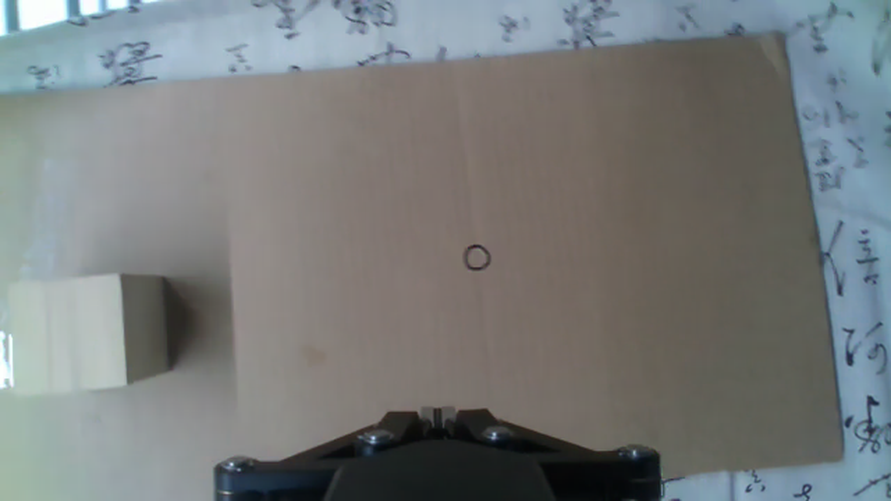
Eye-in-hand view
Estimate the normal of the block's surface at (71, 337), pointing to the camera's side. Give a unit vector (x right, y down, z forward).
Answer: [0.05, -0.08, -1.00]
